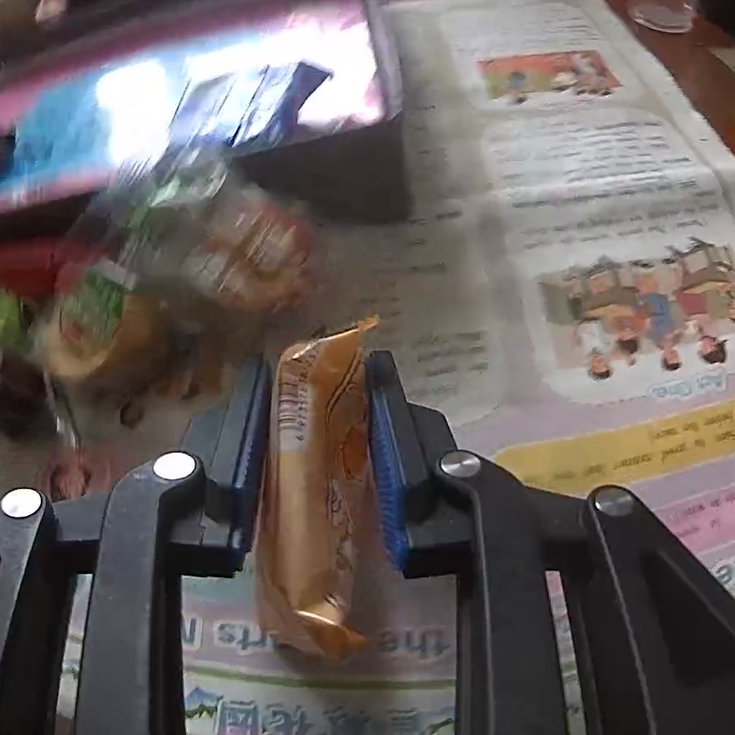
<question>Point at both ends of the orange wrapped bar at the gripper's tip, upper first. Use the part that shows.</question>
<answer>column 323, row 315 and column 303, row 658</answer>
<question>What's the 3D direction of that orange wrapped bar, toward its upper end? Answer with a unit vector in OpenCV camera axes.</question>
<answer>(0.01, -0.95, 0.32)</answer>
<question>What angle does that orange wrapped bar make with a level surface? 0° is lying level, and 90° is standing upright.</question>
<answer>9 degrees</answer>
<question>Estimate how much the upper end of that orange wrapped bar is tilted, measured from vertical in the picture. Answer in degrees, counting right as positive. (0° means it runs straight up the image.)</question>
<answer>3</answer>
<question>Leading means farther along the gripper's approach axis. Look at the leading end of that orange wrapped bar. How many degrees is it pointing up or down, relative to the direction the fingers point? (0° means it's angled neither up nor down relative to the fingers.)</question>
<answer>Up by 42 degrees</answer>
